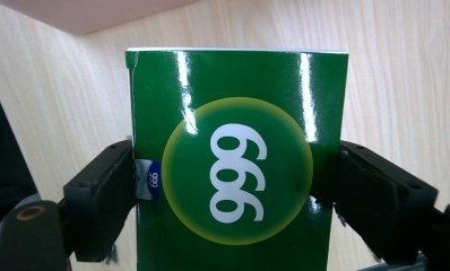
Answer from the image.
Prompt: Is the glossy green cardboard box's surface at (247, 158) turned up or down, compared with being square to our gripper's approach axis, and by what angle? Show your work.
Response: Normal (right, down, forward): x=0.03, y=0.16, z=-0.99
Fingers: x=-0.06, y=-0.31, z=0.95
Result: Up by 9 deg

